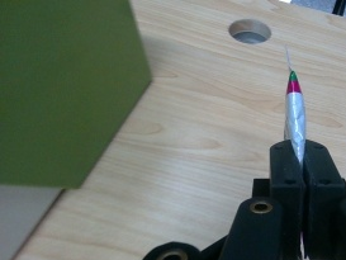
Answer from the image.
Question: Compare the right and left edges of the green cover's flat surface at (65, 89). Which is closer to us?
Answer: left

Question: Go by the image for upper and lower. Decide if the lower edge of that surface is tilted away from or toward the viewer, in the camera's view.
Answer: away

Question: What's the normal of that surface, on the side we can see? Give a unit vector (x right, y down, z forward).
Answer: [0.91, 0.21, -0.37]

